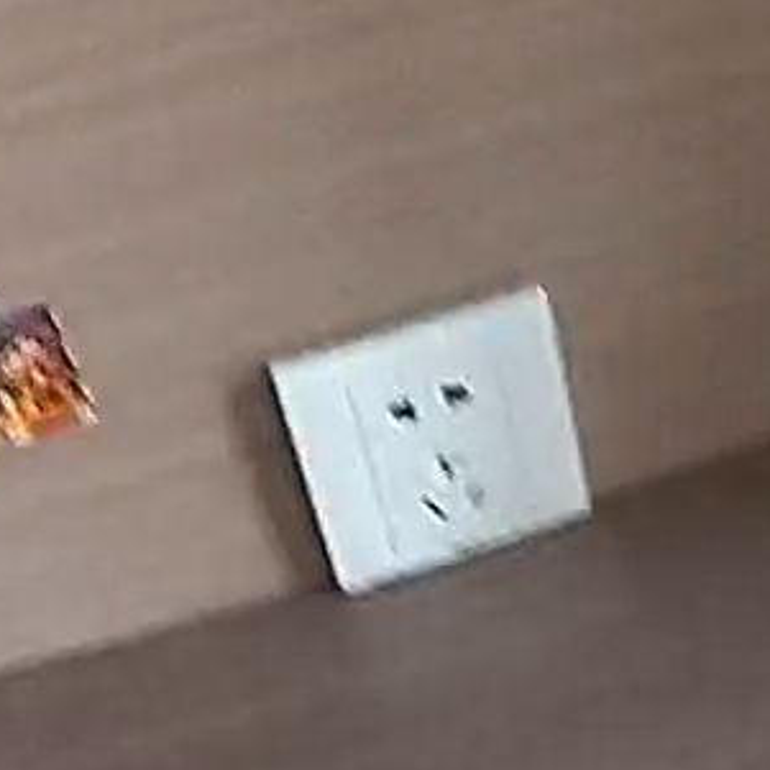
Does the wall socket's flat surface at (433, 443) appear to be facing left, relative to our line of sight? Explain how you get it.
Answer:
Normal (right, down, forward): x=0.21, y=0.45, z=-0.87
Result: no
